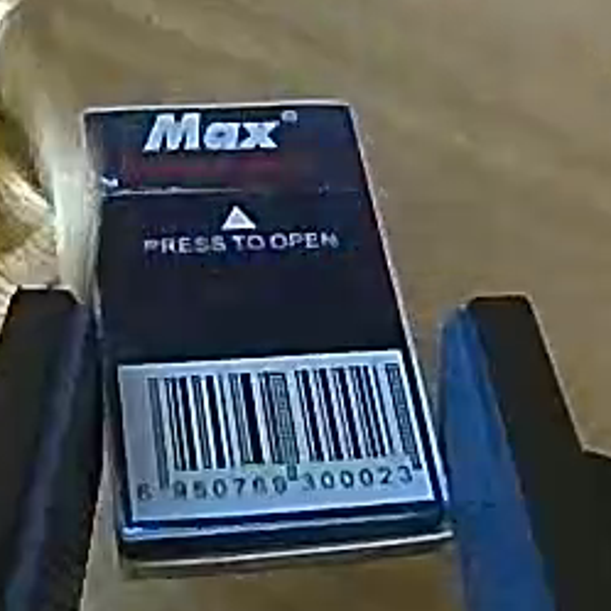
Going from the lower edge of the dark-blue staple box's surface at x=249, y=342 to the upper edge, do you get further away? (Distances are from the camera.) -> Yes
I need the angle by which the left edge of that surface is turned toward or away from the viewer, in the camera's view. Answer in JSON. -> {"direction": "toward", "degrees": 7}
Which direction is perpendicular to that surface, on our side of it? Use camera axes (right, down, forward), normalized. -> [0.13, -0.57, -0.81]
